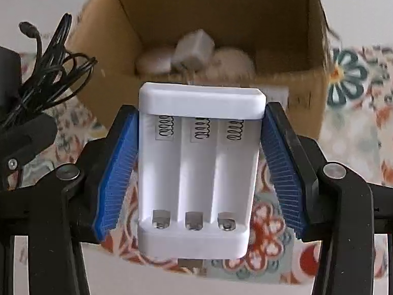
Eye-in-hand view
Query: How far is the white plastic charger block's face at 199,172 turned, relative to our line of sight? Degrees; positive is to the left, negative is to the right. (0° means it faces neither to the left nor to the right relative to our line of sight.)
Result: 6
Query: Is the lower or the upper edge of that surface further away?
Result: Lower.
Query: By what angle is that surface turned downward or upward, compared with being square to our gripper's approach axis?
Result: 19 deg up.
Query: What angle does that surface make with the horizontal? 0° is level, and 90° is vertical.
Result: 40 deg.
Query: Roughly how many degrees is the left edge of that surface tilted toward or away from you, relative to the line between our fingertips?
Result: 5 deg away.
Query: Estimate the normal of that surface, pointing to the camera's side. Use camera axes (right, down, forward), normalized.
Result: (-0.10, 0.29, -0.95)
